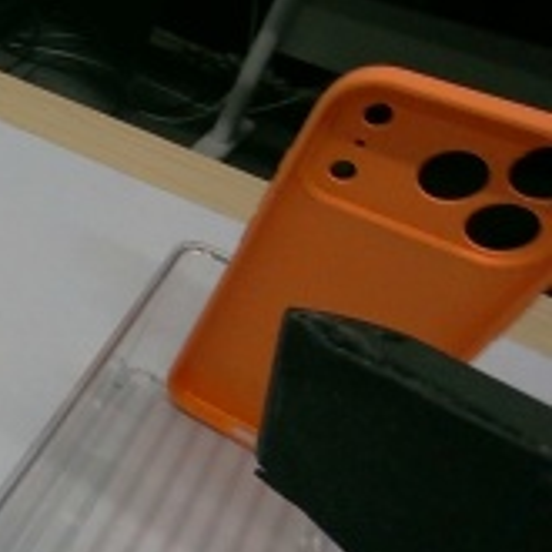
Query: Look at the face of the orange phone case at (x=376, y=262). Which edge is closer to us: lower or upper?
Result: Upper
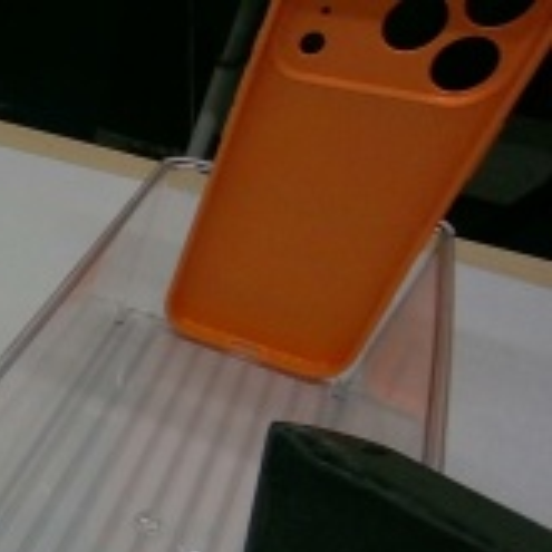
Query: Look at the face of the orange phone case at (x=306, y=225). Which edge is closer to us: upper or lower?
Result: Upper
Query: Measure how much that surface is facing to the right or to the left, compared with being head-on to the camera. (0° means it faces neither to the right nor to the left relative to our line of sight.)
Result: Left by 7 degrees
